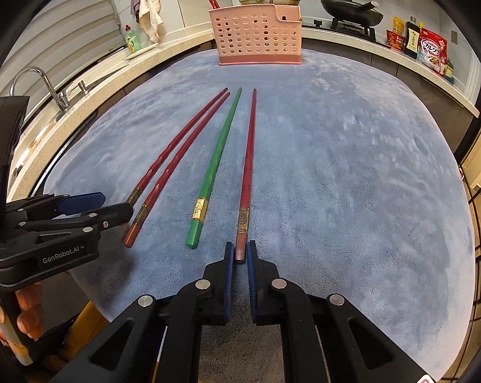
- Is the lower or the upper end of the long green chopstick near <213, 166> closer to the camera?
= lower
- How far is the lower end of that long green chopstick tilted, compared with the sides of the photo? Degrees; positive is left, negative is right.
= 17
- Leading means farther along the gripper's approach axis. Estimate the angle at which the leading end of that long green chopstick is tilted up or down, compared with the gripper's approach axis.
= up by 44°
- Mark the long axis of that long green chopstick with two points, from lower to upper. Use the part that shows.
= <190, 248> and <240, 87>
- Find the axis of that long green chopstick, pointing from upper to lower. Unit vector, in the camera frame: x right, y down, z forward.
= [-0.14, 0.81, -0.56]
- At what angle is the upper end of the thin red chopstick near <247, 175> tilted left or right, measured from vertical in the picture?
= right by 5°
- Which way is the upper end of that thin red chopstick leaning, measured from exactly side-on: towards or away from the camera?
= away
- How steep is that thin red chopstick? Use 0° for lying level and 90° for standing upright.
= 1°
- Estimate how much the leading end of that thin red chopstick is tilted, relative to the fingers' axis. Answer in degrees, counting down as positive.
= -44
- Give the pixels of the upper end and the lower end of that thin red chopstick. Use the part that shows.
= <255, 88> and <239, 263>
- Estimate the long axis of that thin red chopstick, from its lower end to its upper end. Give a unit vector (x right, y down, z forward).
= [0.09, -0.82, 0.56]
